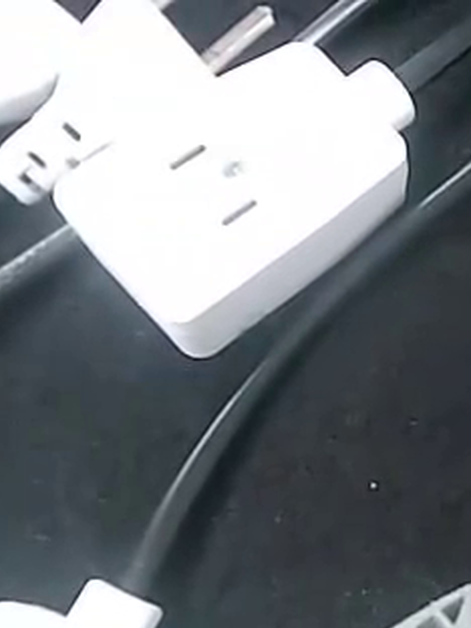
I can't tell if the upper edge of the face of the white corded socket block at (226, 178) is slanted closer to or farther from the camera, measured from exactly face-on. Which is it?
Farther
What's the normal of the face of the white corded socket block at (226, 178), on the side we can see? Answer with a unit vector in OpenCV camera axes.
[-0.15, -0.43, -0.89]
